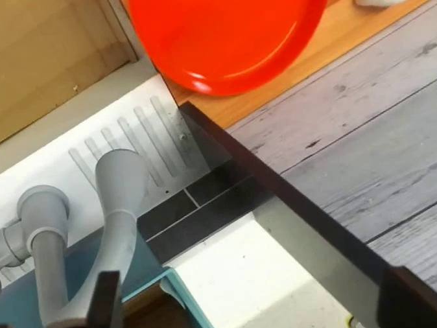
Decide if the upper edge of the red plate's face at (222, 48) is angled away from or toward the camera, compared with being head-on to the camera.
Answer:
Toward
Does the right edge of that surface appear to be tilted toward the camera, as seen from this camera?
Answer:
No
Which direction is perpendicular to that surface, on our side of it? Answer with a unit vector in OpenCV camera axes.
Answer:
[0.33, 0.34, -0.88]
